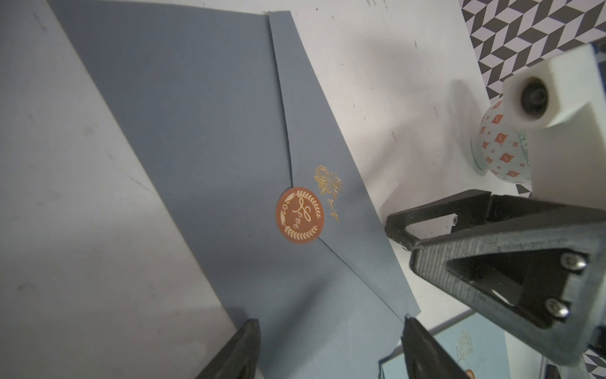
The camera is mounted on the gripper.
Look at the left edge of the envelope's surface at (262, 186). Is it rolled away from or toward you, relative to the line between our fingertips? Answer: toward me
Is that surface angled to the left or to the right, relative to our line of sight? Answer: to the right
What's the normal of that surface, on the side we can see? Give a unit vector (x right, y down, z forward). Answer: (0.49, -0.21, -0.85)
